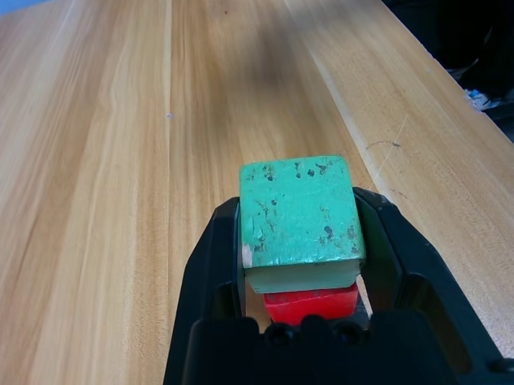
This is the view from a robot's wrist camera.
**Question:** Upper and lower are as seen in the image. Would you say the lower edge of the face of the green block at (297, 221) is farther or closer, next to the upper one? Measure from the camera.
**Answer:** Closer

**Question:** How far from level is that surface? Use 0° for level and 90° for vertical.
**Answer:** 6 degrees

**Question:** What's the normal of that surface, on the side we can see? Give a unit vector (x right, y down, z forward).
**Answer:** x=-0.10, y=-0.51, z=-0.85

